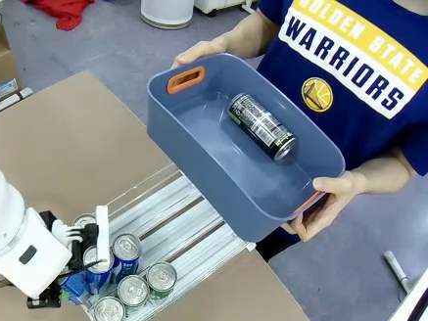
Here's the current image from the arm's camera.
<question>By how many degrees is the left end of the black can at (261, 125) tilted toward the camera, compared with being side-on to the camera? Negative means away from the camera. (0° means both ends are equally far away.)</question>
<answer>-18</answer>
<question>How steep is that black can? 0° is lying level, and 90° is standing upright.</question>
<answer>1 deg</answer>
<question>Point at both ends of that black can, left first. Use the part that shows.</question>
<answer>(233, 98) and (288, 152)</answer>
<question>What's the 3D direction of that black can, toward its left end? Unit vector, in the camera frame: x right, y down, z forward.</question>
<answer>(-0.65, -0.69, 0.32)</answer>
